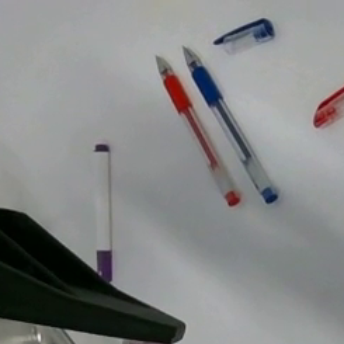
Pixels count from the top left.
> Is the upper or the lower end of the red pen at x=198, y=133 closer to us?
the lower end
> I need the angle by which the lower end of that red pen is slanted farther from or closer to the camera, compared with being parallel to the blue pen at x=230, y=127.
farther from the camera by 1 deg
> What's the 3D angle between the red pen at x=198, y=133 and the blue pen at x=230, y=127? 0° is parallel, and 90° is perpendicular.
1 deg
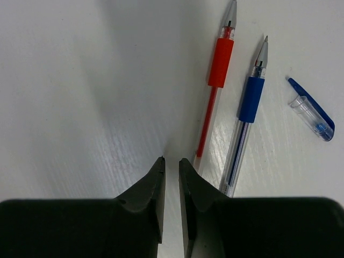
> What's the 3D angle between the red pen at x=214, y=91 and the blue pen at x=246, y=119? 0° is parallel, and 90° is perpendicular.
1 deg
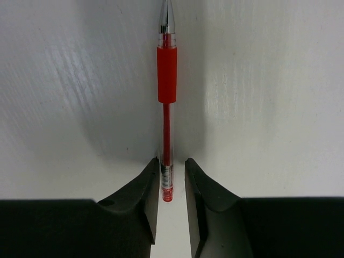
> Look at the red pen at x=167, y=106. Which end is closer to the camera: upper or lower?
the upper end
